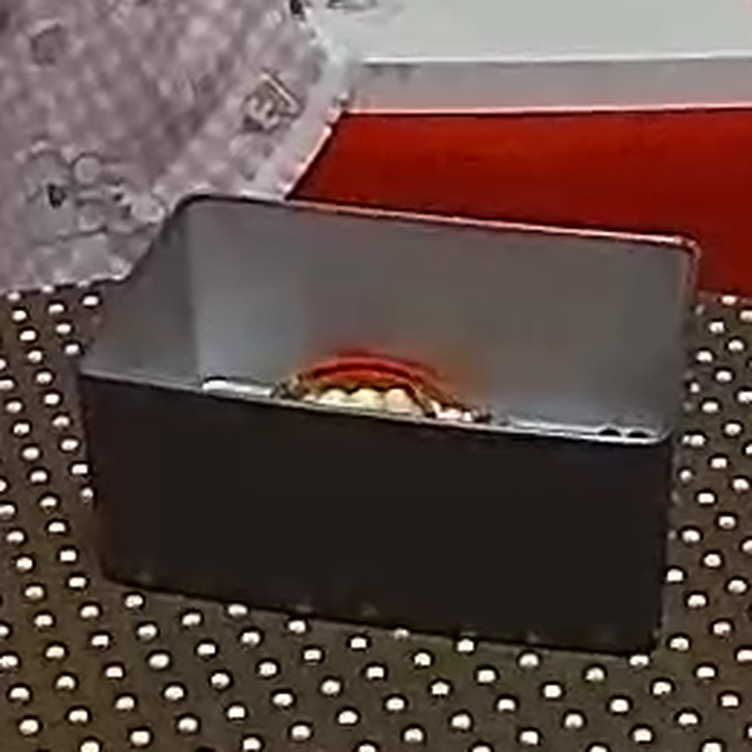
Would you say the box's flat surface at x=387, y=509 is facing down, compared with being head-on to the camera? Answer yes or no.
Yes.

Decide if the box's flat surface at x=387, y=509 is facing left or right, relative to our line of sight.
Left.

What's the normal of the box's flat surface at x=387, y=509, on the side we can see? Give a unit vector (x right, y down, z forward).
x=-0.22, y=0.56, z=-0.80

